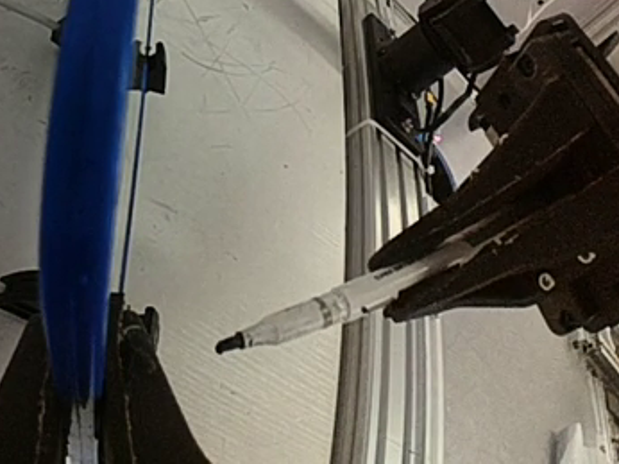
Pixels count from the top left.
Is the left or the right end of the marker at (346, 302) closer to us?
left

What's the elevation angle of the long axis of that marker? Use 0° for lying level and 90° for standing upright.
30°

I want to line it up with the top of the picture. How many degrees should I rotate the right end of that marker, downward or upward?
turn it 22° down

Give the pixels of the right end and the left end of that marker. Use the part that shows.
(473, 243) and (215, 349)

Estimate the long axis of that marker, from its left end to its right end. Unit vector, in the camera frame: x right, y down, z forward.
x=0.85, y=-0.27, z=0.45

